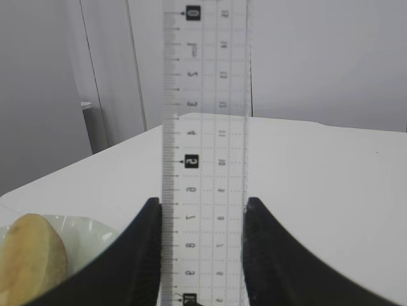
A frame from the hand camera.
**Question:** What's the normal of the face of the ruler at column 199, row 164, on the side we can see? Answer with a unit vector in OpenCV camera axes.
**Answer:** (0.02, 0.04, -1.00)

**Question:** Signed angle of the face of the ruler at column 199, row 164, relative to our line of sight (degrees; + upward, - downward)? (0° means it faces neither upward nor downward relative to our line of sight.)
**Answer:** -5

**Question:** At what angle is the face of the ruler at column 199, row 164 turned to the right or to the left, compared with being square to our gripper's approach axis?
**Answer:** 0 deg

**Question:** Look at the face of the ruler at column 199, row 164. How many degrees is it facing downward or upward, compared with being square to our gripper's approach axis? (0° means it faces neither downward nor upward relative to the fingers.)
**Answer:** 24 deg up

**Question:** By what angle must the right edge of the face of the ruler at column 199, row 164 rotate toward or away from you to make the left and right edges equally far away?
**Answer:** 0 deg

